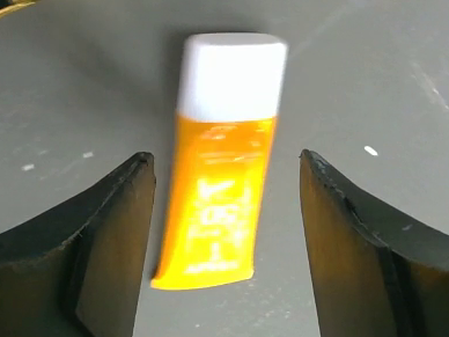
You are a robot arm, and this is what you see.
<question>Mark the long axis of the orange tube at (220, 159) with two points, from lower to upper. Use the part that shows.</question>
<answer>(202, 297) and (236, 28)</answer>
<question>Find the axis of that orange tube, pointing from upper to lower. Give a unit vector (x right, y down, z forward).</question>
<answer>x=-0.12, y=0.89, z=0.45</answer>
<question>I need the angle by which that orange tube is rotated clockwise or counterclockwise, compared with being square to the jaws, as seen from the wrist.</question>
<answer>clockwise by 9°</answer>
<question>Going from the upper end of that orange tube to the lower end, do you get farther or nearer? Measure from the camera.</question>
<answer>farther</answer>
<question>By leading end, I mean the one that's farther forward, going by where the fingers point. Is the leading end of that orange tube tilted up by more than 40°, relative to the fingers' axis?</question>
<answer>yes</answer>
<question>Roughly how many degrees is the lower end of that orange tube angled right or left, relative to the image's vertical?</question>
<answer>left by 7°</answer>
